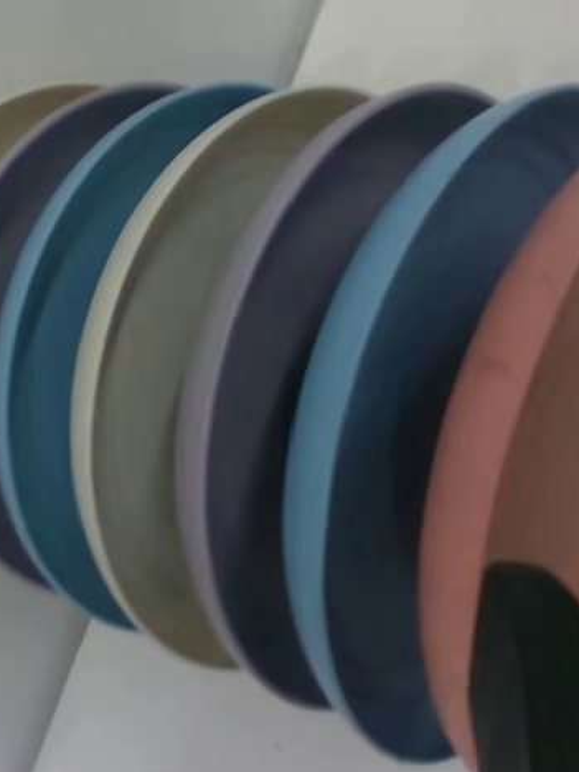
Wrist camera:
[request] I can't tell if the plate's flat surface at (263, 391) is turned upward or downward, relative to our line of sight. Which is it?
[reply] Downward
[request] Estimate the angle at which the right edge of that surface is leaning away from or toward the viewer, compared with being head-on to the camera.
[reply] 48° away from the viewer
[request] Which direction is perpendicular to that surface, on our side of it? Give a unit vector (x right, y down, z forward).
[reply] (0.74, 0.24, -0.63)
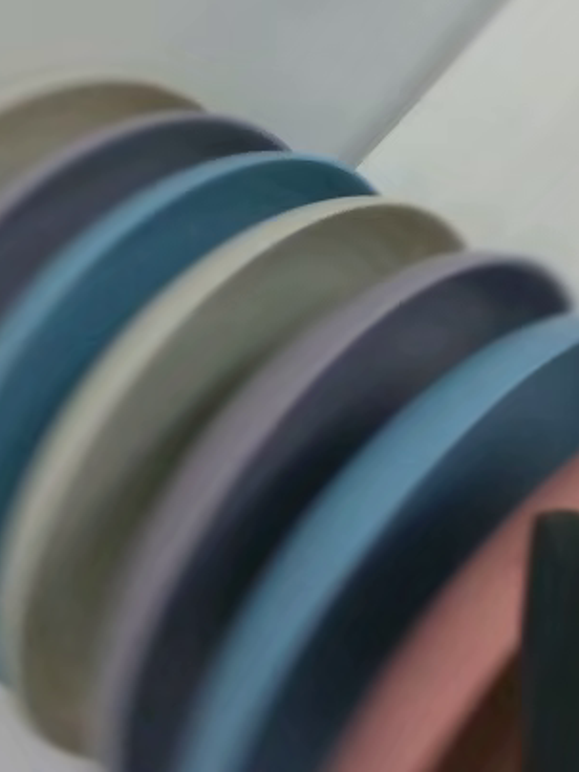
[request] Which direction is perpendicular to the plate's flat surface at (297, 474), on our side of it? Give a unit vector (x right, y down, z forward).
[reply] (0.62, 0.49, -0.61)
